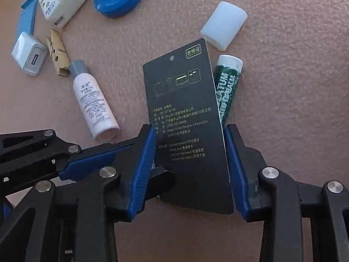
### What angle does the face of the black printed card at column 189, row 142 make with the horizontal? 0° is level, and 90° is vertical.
18°.

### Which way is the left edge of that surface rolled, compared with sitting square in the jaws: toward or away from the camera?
Away from the camera.

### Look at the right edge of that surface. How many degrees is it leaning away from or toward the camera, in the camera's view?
35° toward the camera.

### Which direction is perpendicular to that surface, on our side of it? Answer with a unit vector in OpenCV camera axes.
[-0.63, 0.06, -0.78]

